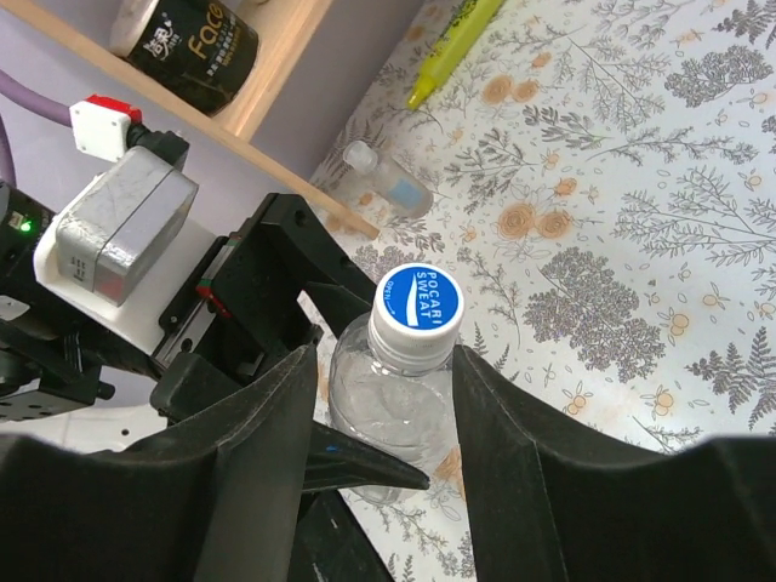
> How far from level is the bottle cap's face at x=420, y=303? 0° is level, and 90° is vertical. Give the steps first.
Normal (right, down, forward): (0.06, -0.55, -0.83)
Up: (-0.63, -0.33, -0.70)
Result: 43°
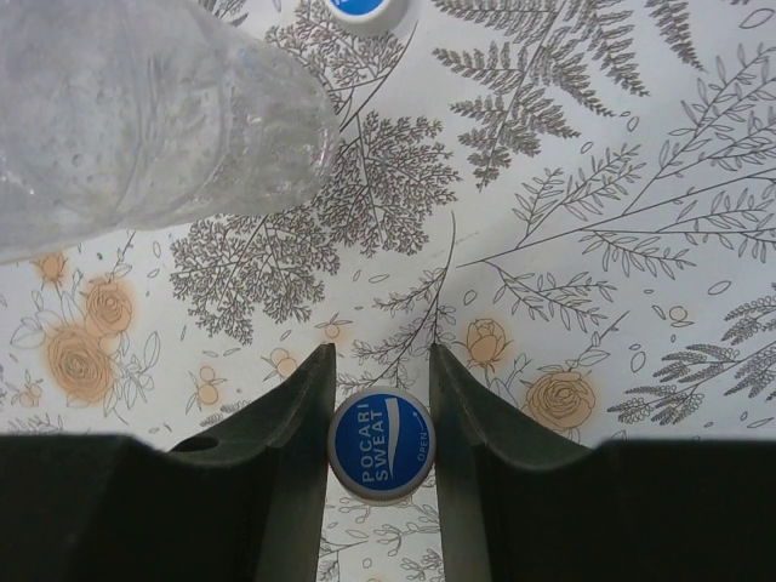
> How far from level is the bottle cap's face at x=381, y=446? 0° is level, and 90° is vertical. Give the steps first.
Normal (right, down, forward): (0.04, -0.25, -0.97)
Up: (-0.23, 0.22, -0.95)
Result: 31°
